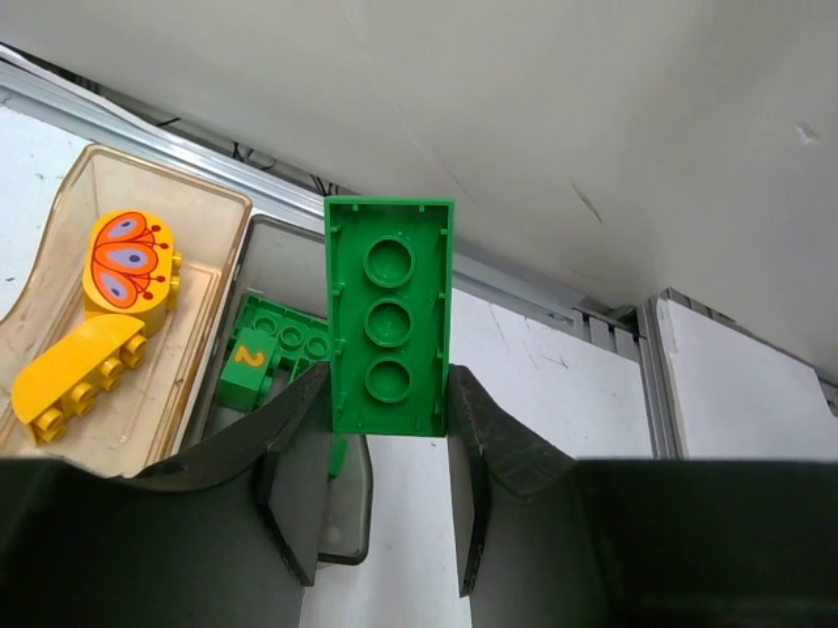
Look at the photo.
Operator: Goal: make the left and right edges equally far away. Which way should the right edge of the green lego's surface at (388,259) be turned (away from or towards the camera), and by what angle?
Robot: 0°
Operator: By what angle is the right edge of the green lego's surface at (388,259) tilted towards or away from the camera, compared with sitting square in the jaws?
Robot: Away from the camera by 3°
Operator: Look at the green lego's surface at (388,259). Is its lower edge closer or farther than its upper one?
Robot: Farther
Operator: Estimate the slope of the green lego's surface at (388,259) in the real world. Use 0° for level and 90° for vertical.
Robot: 50°
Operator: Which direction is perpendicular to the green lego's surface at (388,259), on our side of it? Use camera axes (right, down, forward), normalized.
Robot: x=0.06, y=0.24, z=-0.97
